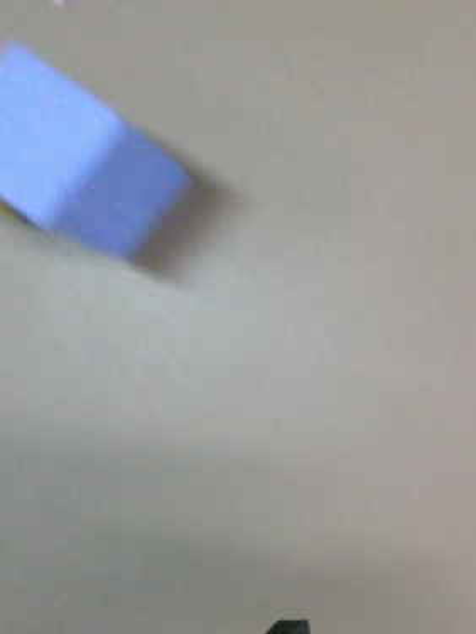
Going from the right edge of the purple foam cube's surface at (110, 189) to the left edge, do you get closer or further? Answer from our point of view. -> Closer.
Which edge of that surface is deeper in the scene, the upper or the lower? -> Lower.
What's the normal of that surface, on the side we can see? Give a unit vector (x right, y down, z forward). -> x=0.74, y=0.53, z=-0.42
